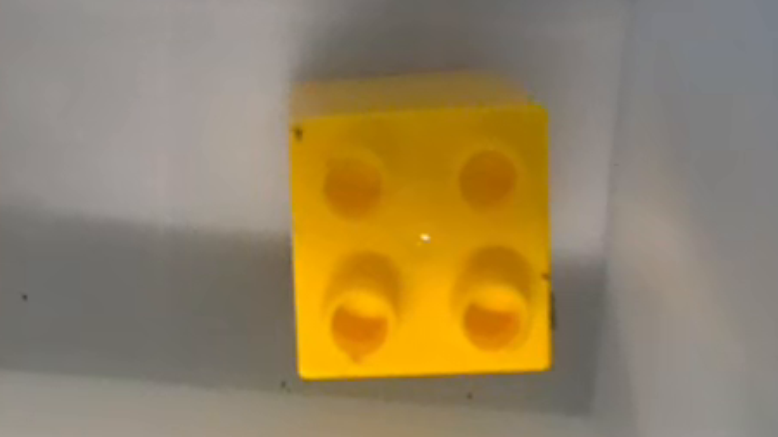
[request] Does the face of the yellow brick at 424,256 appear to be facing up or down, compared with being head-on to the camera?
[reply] down
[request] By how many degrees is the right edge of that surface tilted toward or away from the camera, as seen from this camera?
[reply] away from the camera by 6°
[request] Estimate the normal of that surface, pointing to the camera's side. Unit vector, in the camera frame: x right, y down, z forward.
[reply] [0.07, 0.15, -0.99]
